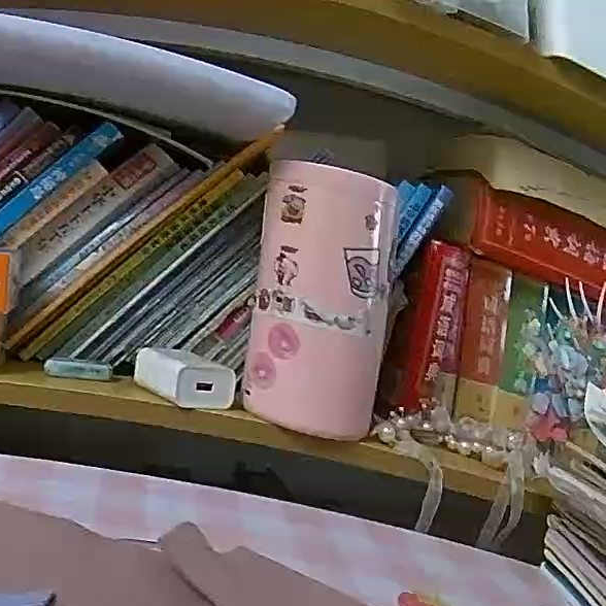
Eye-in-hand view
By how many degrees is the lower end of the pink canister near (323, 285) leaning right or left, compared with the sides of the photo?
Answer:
4 deg left
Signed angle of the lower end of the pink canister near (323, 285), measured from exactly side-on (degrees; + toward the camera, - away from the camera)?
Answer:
1
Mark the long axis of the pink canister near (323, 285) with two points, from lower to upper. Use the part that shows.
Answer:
(307, 436) and (329, 135)
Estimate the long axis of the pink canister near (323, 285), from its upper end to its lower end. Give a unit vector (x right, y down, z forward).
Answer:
[-0.13, 0.99, 0.00]
